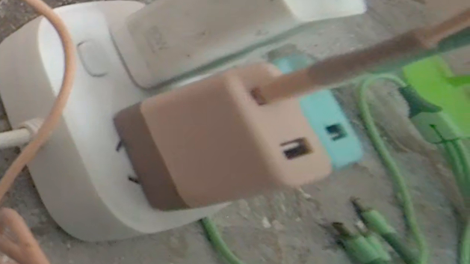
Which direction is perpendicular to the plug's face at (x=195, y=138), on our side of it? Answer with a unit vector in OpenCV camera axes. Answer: [-0.29, 0.26, -0.92]
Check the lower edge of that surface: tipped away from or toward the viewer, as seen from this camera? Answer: Away
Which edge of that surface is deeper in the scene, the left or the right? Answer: Left
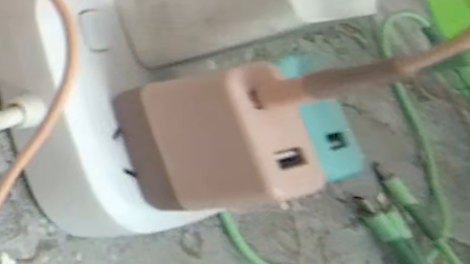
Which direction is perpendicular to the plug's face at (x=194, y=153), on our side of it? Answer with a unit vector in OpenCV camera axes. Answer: [-0.55, 0.19, -0.81]
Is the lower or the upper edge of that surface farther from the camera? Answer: Lower
